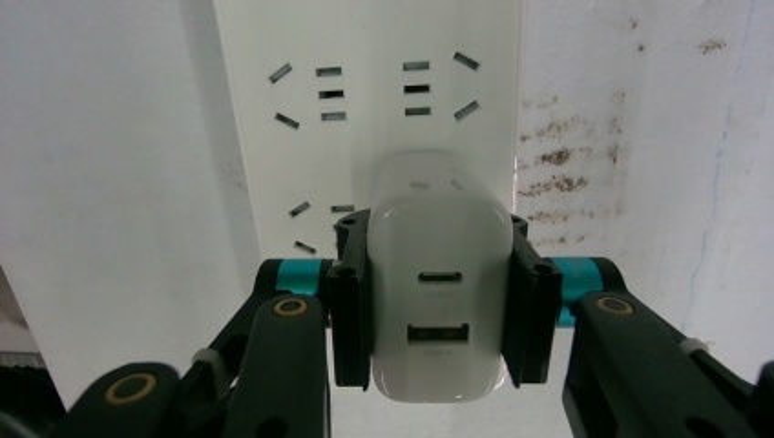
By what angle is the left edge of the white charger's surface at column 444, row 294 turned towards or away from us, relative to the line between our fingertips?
towards by 1 deg

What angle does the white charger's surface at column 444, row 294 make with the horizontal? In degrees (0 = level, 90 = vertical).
4 deg

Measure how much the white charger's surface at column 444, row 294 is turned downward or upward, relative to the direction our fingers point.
0 deg

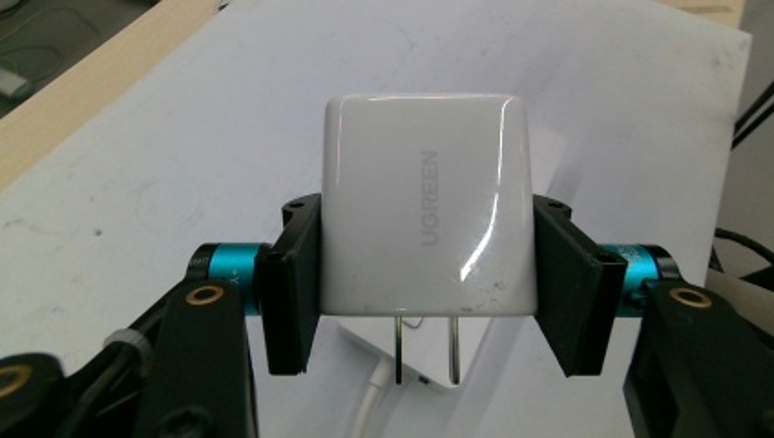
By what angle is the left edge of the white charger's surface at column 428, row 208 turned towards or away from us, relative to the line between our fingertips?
away by 4 deg

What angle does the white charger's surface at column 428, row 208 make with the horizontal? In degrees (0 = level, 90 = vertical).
23 deg

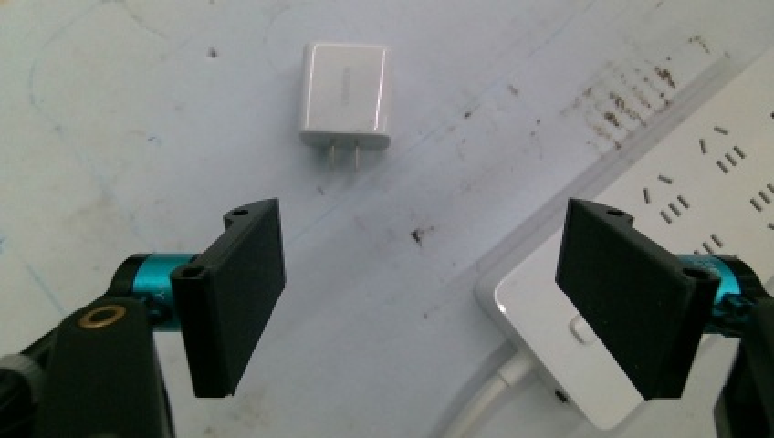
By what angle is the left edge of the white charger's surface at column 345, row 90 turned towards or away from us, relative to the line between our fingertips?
towards by 3 deg

